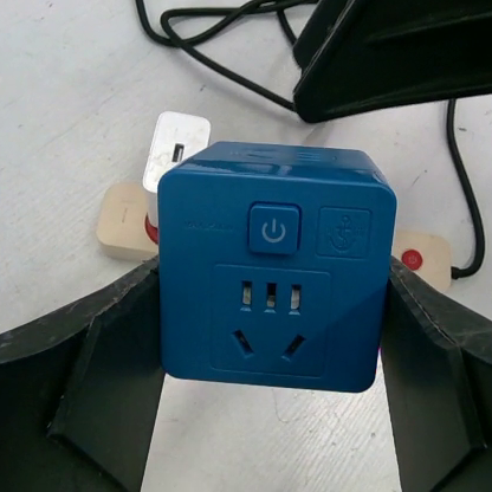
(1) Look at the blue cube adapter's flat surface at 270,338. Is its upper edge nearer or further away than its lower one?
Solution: nearer
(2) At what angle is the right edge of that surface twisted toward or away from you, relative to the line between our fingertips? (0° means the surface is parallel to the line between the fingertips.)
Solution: 3° toward
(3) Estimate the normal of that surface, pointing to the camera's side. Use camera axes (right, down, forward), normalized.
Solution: [-0.16, 0.32, -0.93]
